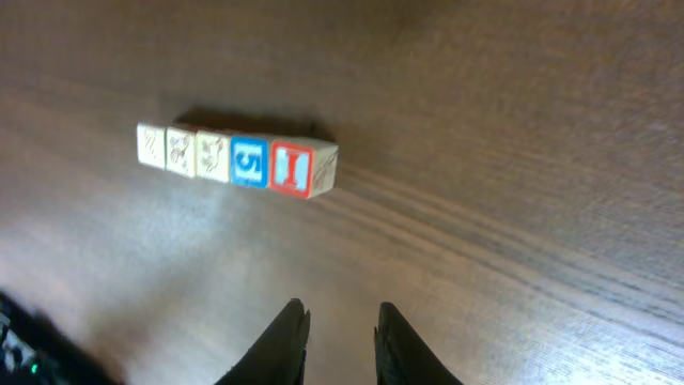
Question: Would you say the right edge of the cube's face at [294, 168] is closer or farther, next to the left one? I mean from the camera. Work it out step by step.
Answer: Normal (right, down, forward): (-0.44, 0.18, -0.88)
Result: Closer.

